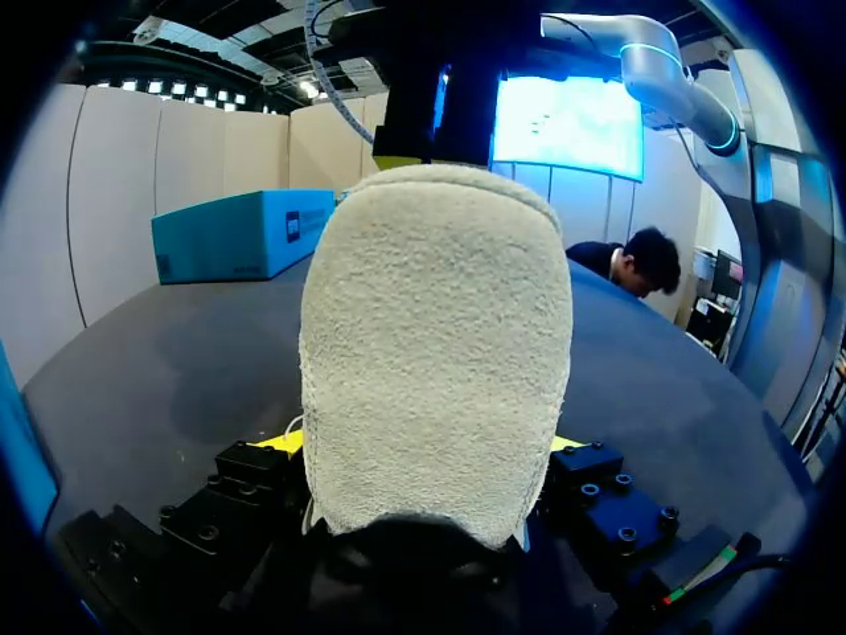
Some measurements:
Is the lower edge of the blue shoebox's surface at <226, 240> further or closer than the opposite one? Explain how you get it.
Normal (right, down, forward): (0.01, 0.45, -0.89)
Result: Further.
